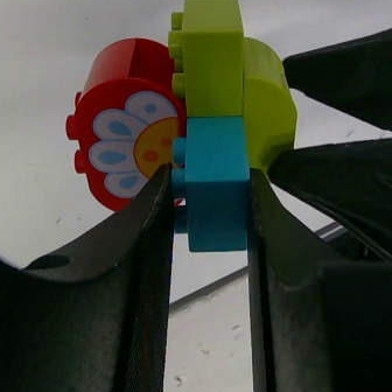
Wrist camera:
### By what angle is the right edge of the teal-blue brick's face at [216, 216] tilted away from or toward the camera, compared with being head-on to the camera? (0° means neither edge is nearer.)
Away from the camera by 4°.

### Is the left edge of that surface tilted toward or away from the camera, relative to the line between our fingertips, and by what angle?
Toward the camera by 5°.

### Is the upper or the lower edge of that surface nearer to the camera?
The upper edge.

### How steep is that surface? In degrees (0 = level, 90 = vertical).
30°.

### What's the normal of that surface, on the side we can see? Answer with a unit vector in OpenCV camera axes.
x=0.01, y=0.62, z=-0.78

